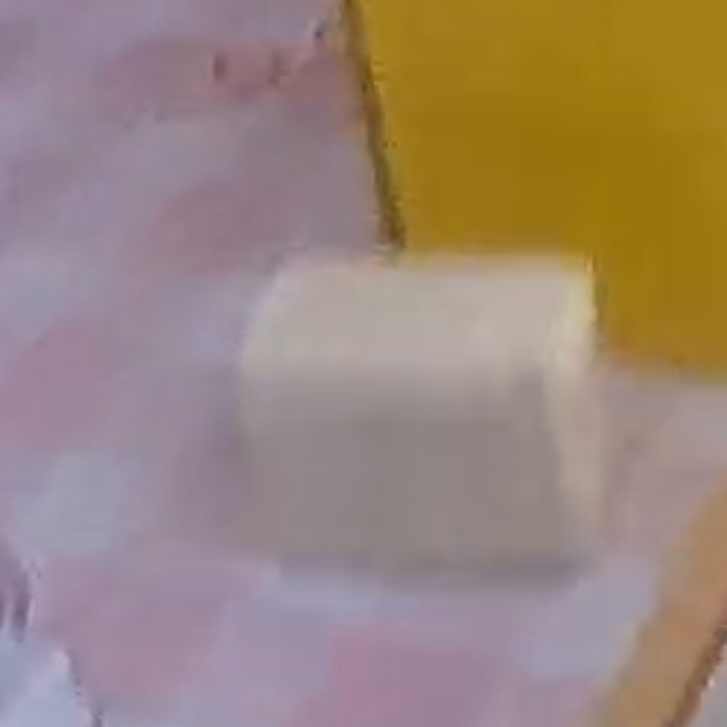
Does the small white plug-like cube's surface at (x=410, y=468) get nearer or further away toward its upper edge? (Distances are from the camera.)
Nearer.
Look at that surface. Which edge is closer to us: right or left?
Right.
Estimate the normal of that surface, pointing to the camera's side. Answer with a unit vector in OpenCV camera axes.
[-0.30, 0.55, -0.78]
